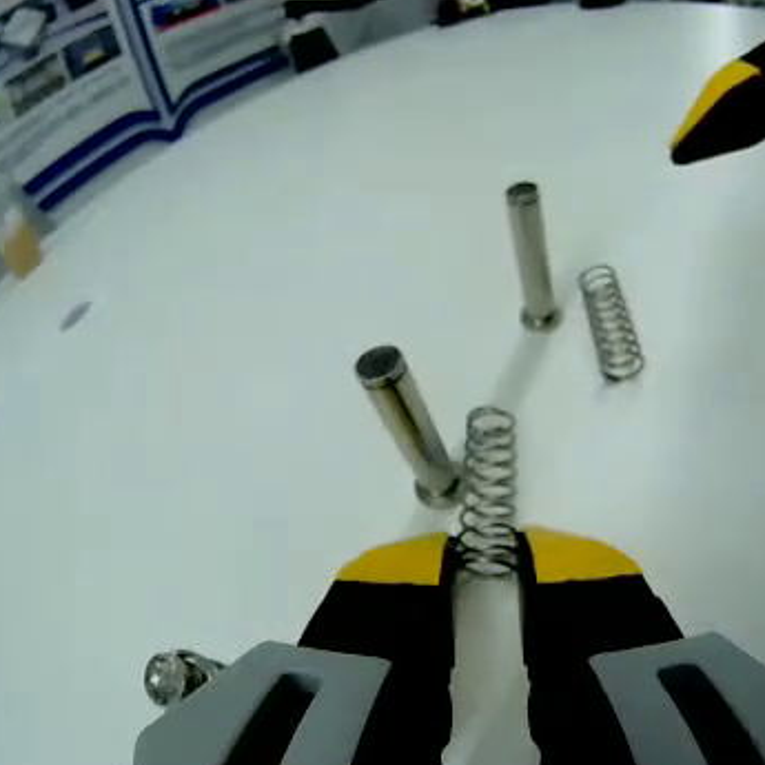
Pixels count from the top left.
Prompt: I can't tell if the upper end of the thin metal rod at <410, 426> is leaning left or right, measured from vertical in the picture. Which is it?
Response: left

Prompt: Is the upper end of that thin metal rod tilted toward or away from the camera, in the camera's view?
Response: toward the camera

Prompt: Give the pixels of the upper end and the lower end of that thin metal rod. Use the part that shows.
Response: <373, 348> and <449, 503>

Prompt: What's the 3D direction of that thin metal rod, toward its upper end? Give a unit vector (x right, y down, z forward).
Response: [-0.31, -0.65, -0.69]

